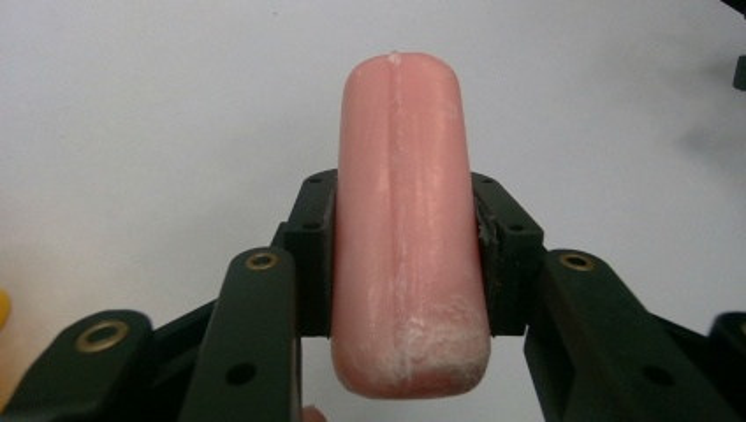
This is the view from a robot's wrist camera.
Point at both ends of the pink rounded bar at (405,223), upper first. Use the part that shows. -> (398,53) and (412,398)
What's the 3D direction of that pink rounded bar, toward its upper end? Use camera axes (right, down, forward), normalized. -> (-0.01, -0.93, 0.37)
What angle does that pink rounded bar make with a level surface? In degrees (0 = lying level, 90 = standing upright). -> 4°
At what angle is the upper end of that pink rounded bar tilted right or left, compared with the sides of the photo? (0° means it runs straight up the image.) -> left by 2°
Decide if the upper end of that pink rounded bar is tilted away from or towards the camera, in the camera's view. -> away from the camera
